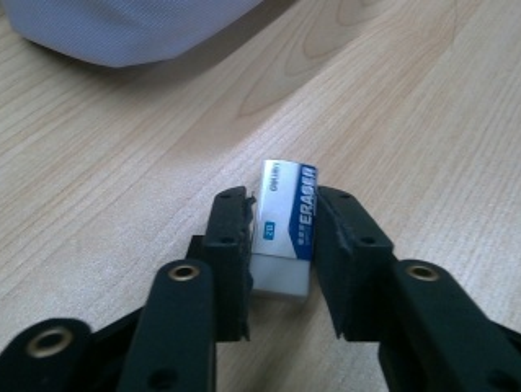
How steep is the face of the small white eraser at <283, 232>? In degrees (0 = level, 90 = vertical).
6°

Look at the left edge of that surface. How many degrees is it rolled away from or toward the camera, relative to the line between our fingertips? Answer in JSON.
{"direction": "toward", "degrees": 3}

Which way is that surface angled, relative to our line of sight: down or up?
up

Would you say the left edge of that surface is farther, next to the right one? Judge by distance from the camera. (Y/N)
N

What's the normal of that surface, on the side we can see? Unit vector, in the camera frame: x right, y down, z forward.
x=0.10, y=-0.39, z=-0.92

